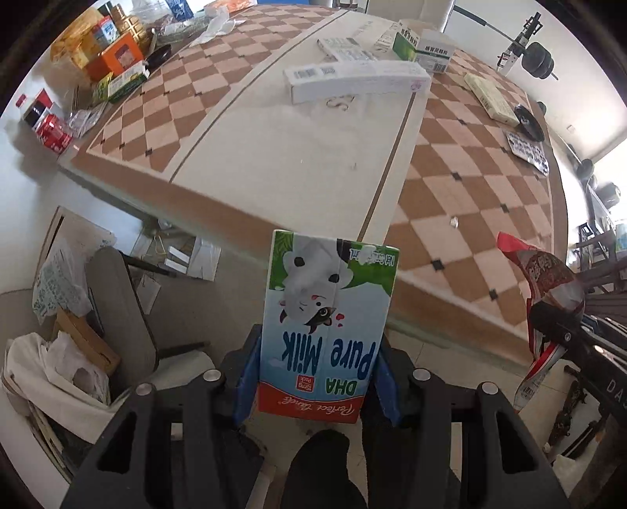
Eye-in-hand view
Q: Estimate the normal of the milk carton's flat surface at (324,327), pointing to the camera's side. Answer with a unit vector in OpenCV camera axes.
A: [-0.07, -0.01, -1.00]
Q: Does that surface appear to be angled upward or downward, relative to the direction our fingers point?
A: Up.
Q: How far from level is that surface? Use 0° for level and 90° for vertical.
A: 15°.
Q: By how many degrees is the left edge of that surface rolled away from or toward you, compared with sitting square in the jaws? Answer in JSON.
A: {"direction": "away", "degrees": 4}
